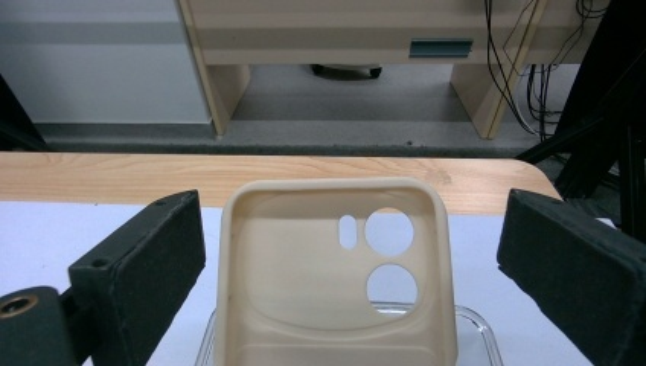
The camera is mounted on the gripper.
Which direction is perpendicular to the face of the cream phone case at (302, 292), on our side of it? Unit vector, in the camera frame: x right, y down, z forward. (-0.02, -0.23, -0.97)
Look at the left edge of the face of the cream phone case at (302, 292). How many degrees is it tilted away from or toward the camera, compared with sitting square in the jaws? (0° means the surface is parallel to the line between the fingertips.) away from the camera by 2°
